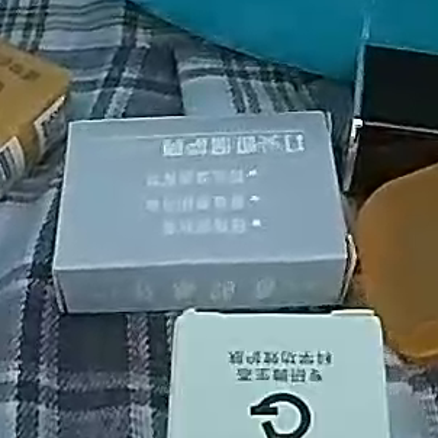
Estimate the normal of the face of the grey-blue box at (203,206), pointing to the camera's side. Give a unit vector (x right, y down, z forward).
[-0.04, -0.60, -0.80]
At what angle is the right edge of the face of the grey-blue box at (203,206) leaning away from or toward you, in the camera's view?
4° toward.
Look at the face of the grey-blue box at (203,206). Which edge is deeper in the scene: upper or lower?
Upper.
